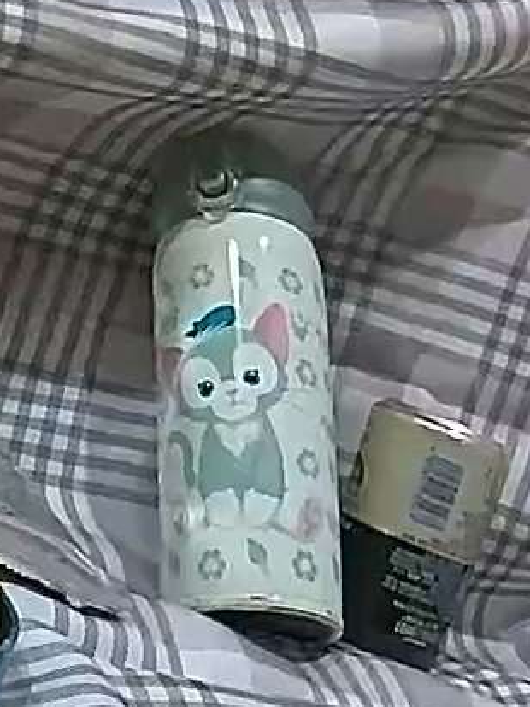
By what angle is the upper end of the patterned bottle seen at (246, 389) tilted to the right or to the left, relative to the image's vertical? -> Left by 3 degrees
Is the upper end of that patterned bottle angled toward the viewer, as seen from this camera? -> No
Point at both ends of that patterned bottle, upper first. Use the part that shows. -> (224, 134) and (254, 645)
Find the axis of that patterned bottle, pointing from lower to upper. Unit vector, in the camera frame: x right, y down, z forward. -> x=-0.03, y=-0.88, z=0.47
